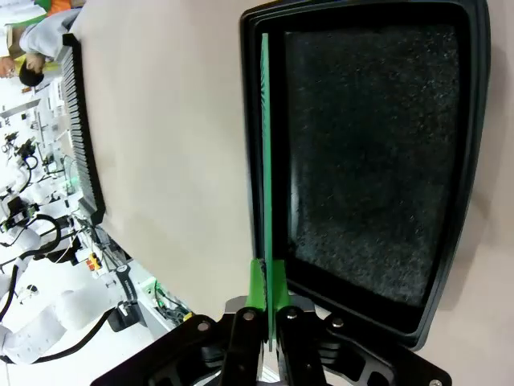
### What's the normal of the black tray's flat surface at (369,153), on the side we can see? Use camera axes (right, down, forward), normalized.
(-0.73, 0.27, -0.63)

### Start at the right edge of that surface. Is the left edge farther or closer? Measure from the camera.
Farther

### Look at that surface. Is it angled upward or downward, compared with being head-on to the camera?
Down

